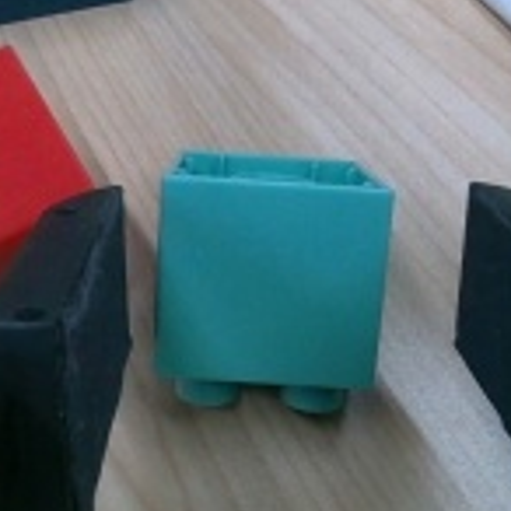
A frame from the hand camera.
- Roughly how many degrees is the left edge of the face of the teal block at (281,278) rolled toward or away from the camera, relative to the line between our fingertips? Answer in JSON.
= {"direction": "away", "degrees": 2}
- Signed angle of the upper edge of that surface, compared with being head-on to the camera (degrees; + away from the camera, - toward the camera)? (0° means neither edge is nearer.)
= -15
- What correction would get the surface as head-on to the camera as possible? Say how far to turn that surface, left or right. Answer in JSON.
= {"turn": "left", "degrees": 2}
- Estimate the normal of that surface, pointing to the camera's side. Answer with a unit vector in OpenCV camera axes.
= (0.00, 0.24, -0.97)
